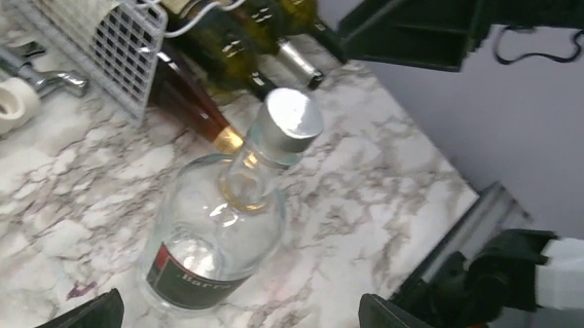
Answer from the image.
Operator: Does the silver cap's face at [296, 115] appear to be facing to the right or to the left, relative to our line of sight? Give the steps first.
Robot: Normal (right, down, forward): [0.44, -0.56, -0.70]
Result: right
